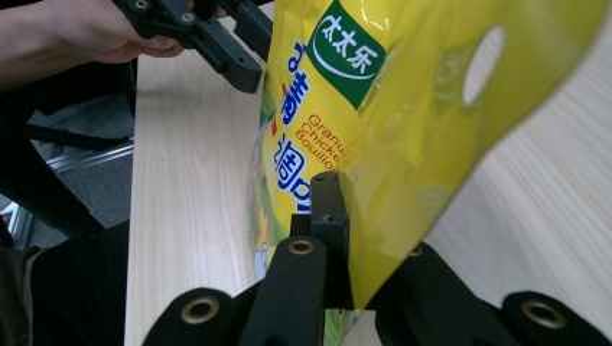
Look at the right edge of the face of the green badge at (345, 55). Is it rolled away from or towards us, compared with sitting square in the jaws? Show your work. Normal (right, down, forward): x=-0.48, y=0.29, z=-0.82
Line between the fingertips: x=1.00, y=0.01, z=0.01
Result: towards us
